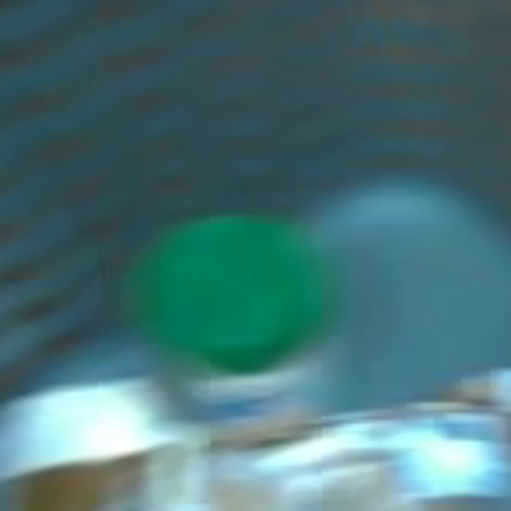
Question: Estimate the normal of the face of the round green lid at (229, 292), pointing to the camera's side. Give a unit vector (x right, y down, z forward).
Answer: x=-0.15, y=-0.59, z=-0.79

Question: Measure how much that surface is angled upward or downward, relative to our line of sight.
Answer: up by 35°

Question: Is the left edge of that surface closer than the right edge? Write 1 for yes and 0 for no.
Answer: 0

